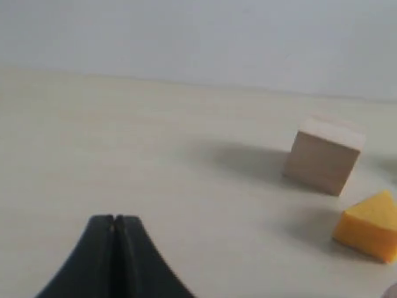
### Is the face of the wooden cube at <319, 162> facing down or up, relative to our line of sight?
down

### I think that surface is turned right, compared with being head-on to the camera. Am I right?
no

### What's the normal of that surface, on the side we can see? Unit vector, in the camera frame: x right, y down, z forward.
[-0.43, 0.42, -0.80]

